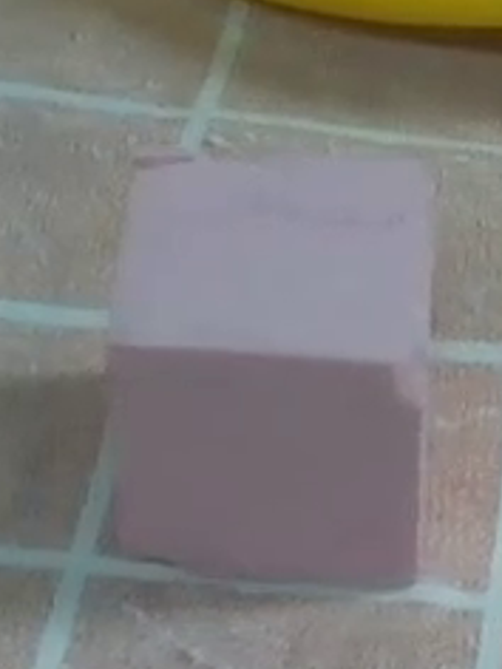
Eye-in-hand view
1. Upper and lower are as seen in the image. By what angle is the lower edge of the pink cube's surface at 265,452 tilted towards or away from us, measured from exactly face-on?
44° away from us
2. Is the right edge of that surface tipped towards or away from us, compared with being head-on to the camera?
Towards us
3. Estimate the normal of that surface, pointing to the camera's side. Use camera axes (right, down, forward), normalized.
[-0.13, 0.66, -0.74]
